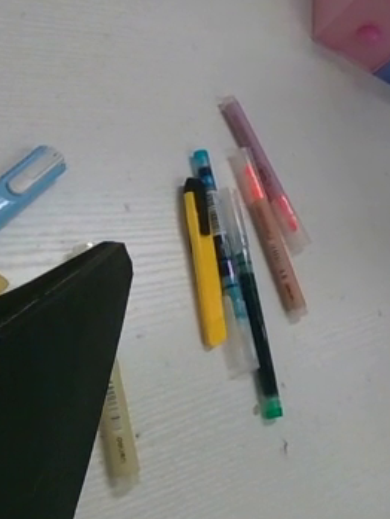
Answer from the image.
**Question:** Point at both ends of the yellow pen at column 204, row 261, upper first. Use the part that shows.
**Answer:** column 192, row 177 and column 217, row 346

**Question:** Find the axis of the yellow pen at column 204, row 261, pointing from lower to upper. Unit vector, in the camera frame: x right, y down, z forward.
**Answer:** x=-0.14, y=-0.95, z=0.27

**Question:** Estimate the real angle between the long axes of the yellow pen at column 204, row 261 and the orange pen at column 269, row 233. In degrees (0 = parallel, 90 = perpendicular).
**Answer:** 10°

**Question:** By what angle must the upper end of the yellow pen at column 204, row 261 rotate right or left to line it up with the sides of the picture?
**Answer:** turn it right by 8°

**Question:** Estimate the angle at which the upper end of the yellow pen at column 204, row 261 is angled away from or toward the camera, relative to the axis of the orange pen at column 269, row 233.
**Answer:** away by 2°

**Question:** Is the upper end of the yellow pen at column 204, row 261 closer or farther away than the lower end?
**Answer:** farther away

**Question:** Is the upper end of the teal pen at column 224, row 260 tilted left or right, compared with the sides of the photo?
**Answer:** left

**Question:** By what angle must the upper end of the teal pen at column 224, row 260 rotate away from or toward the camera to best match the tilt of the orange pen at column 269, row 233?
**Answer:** turn it away from the camera by 1°

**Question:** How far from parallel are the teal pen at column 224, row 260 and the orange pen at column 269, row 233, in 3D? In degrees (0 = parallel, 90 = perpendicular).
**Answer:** 8°

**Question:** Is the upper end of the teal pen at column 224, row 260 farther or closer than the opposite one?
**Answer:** farther

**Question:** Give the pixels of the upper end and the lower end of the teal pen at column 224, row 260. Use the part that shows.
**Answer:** column 202, row 149 and column 248, row 374

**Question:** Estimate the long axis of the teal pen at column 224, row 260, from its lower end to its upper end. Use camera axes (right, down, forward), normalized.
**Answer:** x=-0.19, y=-0.96, z=0.22

